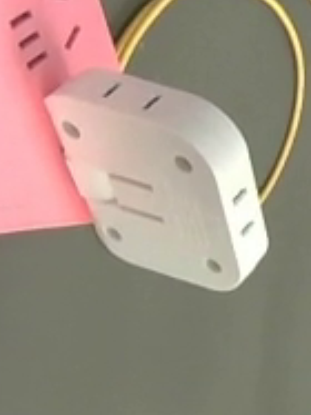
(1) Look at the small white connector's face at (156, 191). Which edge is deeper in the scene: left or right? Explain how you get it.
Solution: Normal (right, down, forward): [-0.59, 0.60, -0.54]
Result: left
